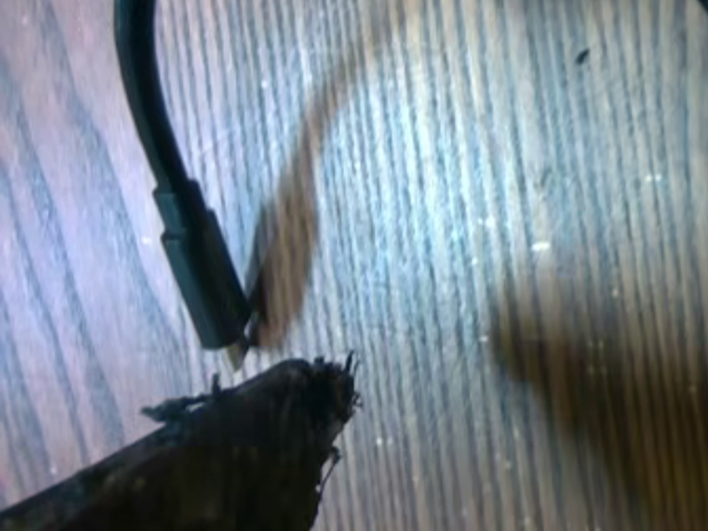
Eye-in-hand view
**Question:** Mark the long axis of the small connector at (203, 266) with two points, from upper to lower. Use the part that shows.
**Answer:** (173, 184) and (232, 347)

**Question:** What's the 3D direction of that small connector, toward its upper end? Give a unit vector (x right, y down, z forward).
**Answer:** [-0.32, -0.94, -0.15]

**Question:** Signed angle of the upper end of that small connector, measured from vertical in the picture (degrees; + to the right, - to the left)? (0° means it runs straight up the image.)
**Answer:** -20

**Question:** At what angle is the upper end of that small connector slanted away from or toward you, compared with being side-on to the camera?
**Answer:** 6° toward

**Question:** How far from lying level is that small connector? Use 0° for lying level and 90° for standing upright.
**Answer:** 9°

